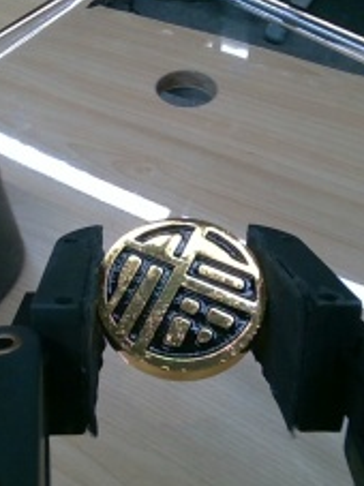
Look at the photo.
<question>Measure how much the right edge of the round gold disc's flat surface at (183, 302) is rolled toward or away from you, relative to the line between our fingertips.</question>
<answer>Toward by 5°</answer>
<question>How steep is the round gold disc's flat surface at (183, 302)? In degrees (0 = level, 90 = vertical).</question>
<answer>7°</answer>
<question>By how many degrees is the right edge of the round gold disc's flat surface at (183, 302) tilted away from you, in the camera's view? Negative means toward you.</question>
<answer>1</answer>
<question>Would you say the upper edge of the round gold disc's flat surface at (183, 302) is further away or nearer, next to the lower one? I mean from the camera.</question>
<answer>Further away</answer>
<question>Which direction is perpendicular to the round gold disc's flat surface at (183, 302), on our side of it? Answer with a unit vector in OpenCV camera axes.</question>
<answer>(0.01, -0.50, -0.86)</answer>
